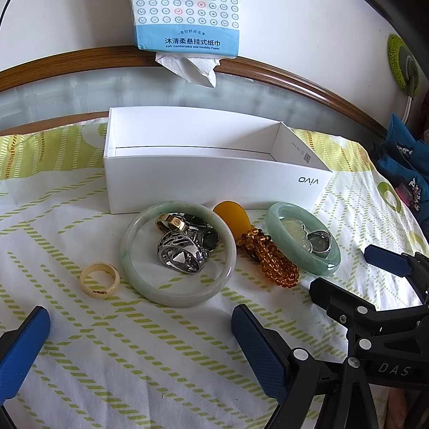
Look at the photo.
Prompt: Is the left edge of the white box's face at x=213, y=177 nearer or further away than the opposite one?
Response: nearer

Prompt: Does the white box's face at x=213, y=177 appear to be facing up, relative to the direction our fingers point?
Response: no

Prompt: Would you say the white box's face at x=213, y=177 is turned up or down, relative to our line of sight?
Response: down

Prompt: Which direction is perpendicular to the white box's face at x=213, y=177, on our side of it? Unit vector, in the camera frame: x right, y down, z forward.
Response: [0.28, 0.71, -0.64]

